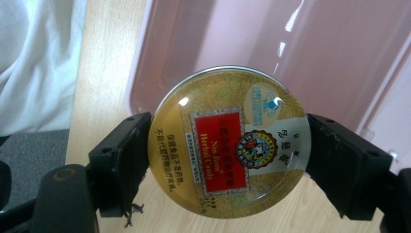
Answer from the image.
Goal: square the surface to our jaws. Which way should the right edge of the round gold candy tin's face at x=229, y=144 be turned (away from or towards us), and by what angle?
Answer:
0 degrees
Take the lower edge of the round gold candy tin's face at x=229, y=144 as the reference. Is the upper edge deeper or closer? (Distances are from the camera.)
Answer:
closer
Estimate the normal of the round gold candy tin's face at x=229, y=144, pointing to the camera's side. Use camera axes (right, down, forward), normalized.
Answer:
x=0.01, y=0.25, z=-0.97
